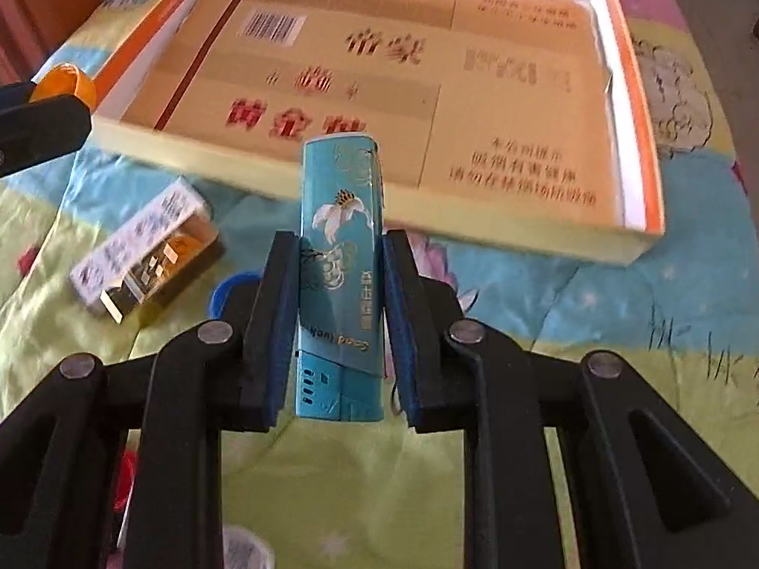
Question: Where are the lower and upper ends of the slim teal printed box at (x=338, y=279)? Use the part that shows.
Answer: (x=343, y=423) and (x=334, y=133)

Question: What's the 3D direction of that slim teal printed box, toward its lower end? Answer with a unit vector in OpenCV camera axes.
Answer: x=0.06, y=0.99, z=-0.16

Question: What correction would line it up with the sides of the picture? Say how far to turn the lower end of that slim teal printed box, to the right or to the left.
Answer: turn it left by 2 degrees

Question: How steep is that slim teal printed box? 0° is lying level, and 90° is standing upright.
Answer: 11 degrees

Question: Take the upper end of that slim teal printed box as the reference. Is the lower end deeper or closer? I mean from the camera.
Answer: closer

